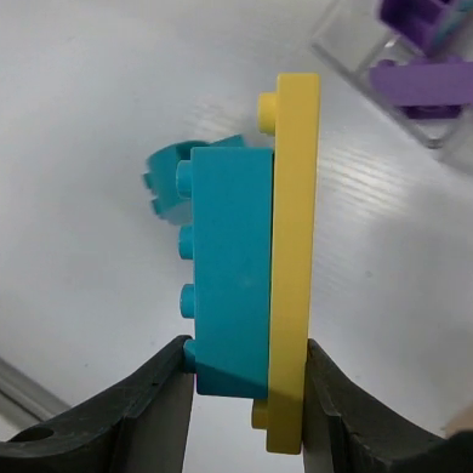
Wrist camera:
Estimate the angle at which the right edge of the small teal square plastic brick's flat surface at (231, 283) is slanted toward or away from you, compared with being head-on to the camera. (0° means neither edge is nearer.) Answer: toward by 10°
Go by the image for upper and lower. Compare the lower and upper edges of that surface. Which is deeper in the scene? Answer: lower
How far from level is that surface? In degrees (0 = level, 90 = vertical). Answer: 18°
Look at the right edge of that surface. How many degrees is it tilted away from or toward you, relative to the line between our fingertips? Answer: toward by 5°
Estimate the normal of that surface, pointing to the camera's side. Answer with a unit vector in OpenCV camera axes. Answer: (-0.16, 0.16, -0.97)
